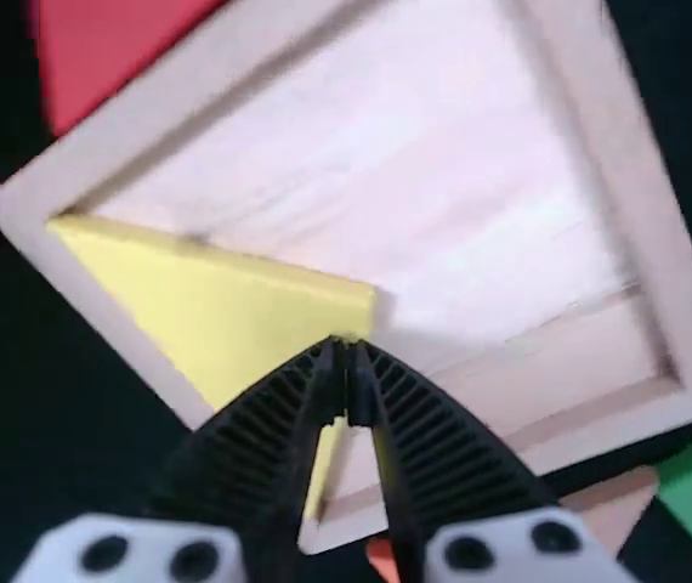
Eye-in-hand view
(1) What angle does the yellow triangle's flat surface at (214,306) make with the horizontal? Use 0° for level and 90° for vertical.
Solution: 2°.
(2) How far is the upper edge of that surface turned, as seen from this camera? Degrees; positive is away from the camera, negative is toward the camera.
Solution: -33
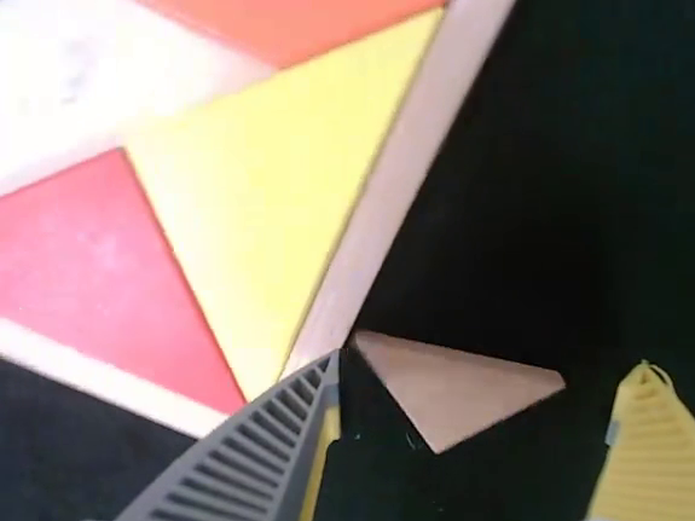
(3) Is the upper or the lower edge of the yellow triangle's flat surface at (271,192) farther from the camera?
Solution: Lower.
